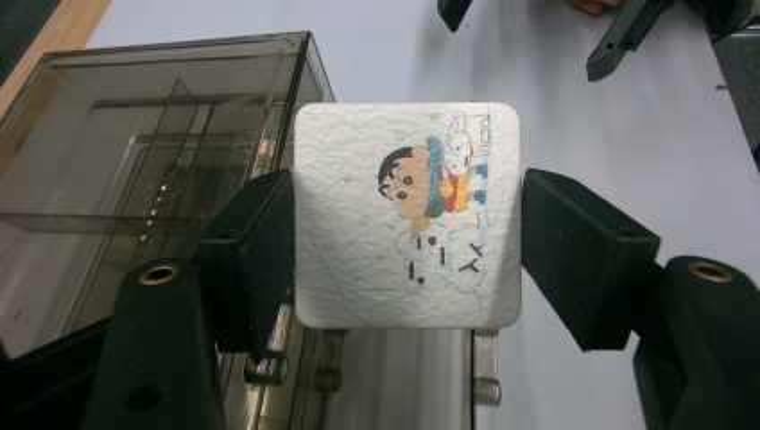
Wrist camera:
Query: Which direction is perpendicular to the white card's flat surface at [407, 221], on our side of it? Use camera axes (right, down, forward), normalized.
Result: (-0.05, 0.00, -1.00)
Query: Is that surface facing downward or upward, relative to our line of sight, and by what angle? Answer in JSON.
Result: {"direction": "down", "degrees": 1}
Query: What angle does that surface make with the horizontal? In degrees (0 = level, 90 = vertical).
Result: 27°
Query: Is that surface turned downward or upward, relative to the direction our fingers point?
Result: up
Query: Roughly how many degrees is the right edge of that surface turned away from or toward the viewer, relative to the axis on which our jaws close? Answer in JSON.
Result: {"direction": "toward", "degrees": 3}
